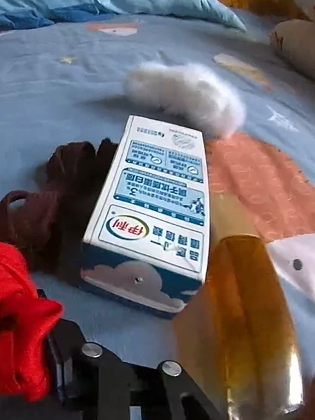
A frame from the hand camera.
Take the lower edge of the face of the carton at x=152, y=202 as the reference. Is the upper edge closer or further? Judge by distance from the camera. Further
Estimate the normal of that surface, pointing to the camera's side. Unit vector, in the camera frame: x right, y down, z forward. x=0.25, y=-0.69, z=-0.68
